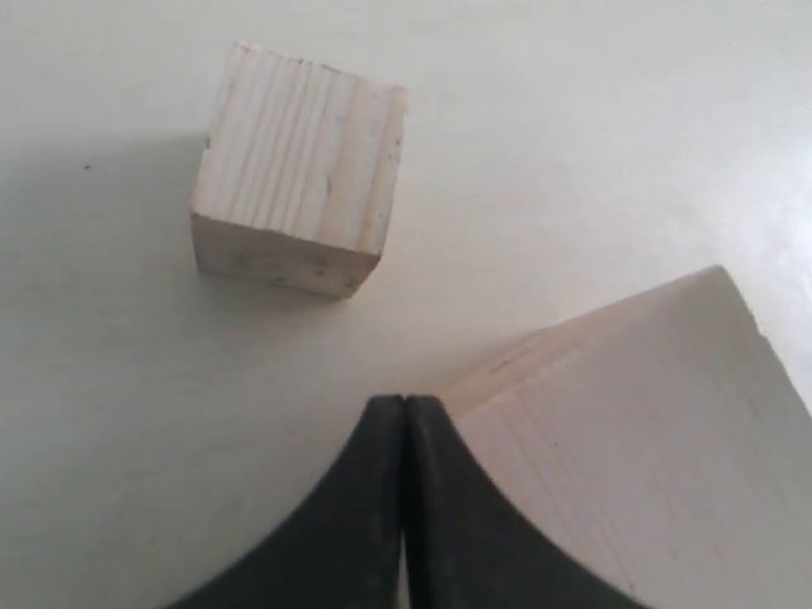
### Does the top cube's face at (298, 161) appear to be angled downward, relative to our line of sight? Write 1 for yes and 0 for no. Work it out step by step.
Normal (right, down, forward): [0.26, -0.22, -0.94]
Result: 0

